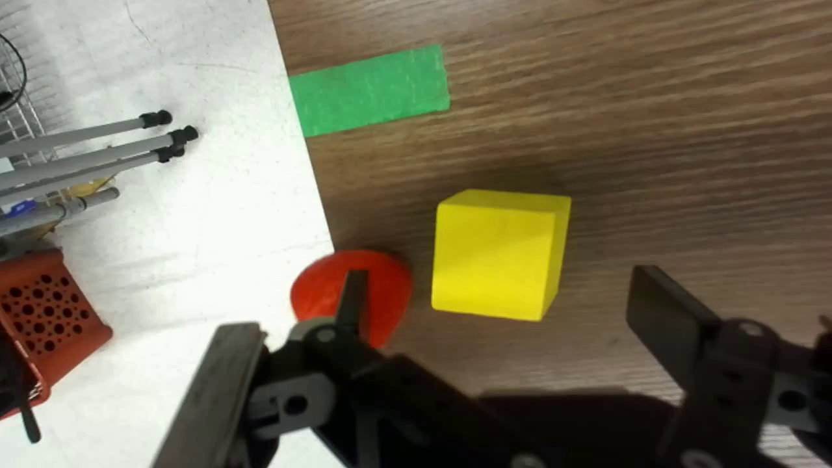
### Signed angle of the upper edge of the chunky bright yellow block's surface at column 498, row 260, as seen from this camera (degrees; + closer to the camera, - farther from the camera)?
20

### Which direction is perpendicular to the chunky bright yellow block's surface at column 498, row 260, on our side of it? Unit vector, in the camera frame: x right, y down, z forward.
(-0.27, 0.29, -0.92)

